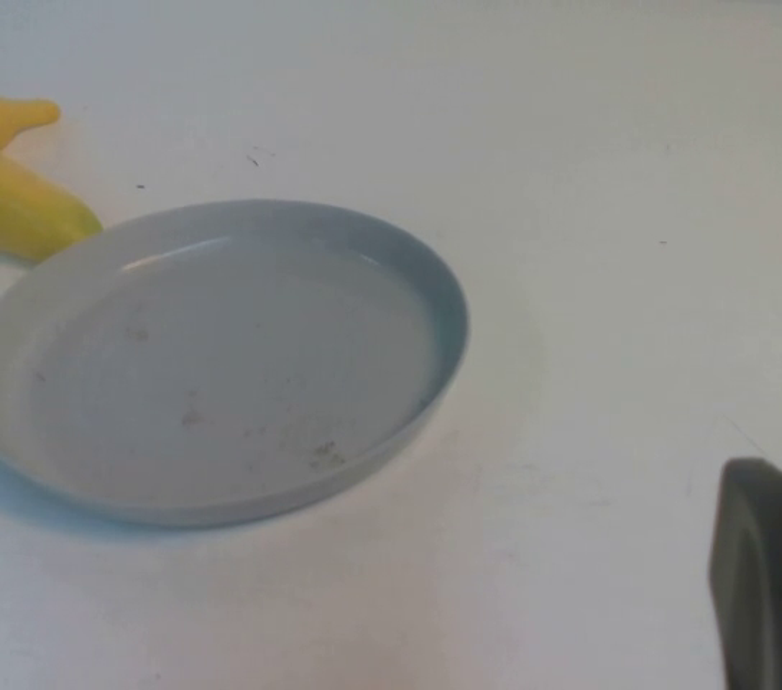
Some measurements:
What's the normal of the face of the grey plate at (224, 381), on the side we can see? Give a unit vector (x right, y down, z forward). [0.02, -0.75, -0.67]
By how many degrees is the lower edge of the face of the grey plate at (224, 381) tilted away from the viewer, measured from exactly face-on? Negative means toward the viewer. -46
